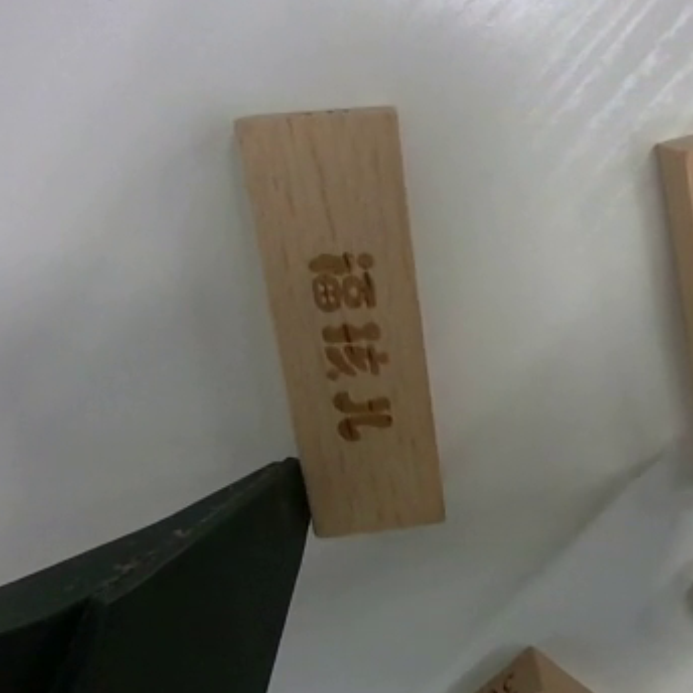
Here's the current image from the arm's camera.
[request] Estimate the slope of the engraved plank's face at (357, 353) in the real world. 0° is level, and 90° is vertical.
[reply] 0°
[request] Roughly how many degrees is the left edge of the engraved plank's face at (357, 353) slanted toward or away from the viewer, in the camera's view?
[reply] 4° away from the viewer
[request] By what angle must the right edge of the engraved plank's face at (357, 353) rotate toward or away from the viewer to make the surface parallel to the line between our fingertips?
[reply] Turn it 9° toward the viewer
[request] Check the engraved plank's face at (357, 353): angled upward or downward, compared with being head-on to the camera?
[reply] Downward
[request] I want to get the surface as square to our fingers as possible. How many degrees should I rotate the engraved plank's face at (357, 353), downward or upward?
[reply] Turn it 28° downward
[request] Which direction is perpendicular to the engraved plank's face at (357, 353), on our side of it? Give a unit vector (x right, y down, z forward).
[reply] (-0.07, 0.33, -0.94)
